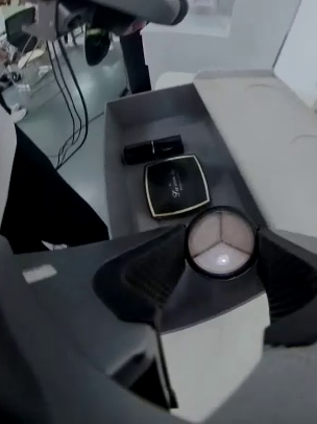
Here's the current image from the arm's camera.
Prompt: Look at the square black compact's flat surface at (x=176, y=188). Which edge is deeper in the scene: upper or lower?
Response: the upper edge

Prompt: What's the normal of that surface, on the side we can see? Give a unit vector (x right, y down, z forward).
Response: [-0.23, -0.21, -0.95]

